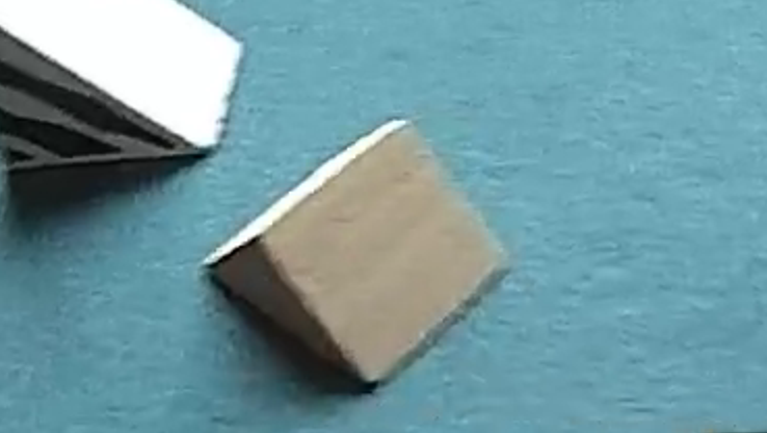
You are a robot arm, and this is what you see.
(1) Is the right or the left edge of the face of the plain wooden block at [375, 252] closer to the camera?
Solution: Left
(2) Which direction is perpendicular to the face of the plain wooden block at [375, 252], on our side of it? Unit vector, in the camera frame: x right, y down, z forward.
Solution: x=0.38, y=-0.21, z=-0.90
